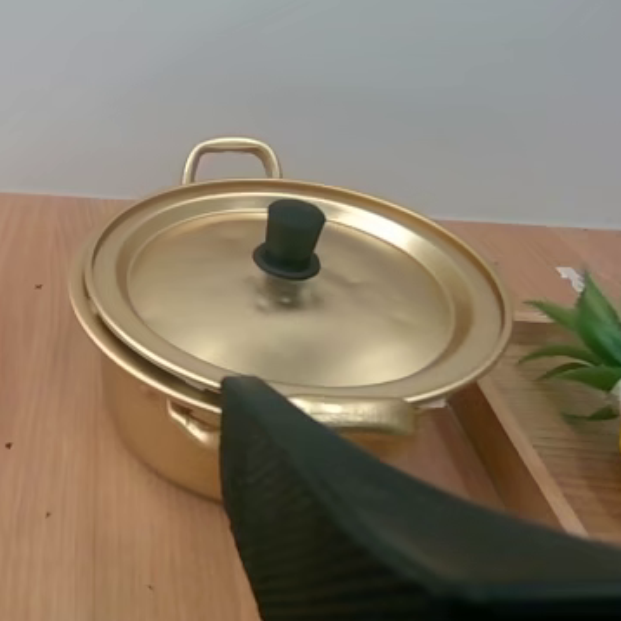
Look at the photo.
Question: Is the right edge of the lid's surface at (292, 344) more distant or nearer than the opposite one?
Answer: More distant.

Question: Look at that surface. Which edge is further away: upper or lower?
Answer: Upper.

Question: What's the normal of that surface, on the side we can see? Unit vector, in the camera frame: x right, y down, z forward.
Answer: [0.16, -0.81, -0.56]

